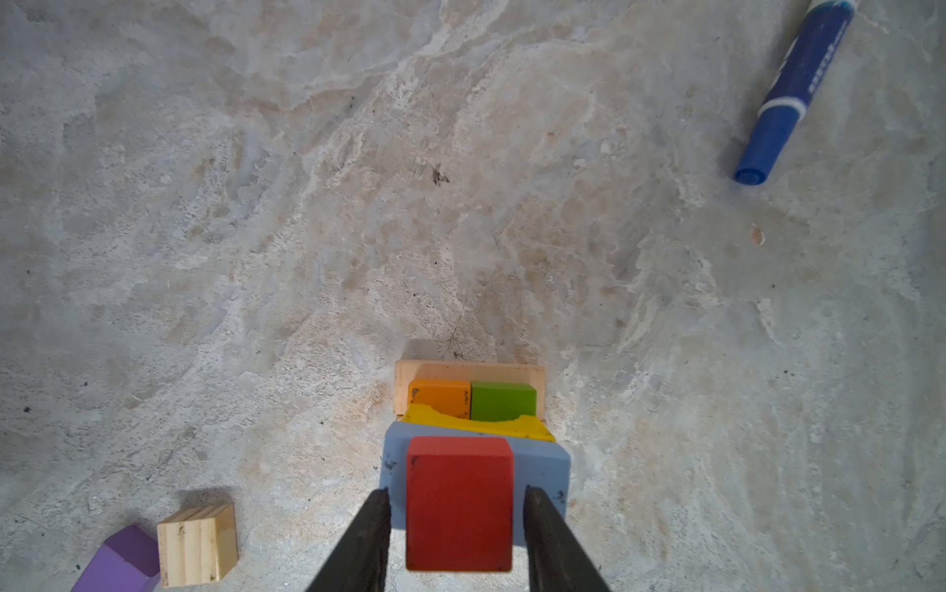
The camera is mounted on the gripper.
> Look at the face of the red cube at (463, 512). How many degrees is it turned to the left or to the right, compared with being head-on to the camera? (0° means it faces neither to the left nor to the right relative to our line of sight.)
0 degrees
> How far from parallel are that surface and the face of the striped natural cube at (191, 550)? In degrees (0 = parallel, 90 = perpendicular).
2 degrees
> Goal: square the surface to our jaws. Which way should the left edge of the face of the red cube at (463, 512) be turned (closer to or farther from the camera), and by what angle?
Turn it closer to the camera by 2 degrees
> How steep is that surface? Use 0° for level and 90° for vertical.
2 degrees
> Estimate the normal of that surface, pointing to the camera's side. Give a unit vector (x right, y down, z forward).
[0.03, -0.07, -1.00]
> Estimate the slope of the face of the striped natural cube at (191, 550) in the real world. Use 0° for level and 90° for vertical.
0 degrees
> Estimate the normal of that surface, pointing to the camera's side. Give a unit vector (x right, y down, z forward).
[0.05, -0.07, -1.00]
